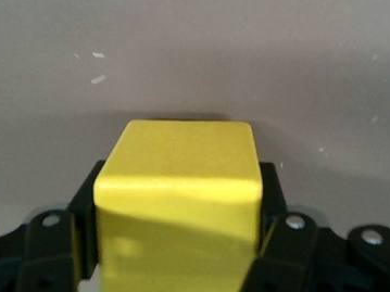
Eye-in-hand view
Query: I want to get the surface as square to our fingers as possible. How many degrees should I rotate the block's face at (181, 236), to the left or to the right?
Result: Turn it 1° to the right.
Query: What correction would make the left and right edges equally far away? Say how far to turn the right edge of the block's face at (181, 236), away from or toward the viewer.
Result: Turn it 5° away from the viewer.
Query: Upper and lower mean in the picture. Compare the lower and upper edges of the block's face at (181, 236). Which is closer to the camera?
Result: The upper edge.
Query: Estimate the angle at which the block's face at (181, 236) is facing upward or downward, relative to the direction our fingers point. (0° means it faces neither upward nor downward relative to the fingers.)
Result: 1° downward.
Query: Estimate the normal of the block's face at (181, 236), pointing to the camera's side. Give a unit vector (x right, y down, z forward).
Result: [-0.05, 0.39, -0.92]
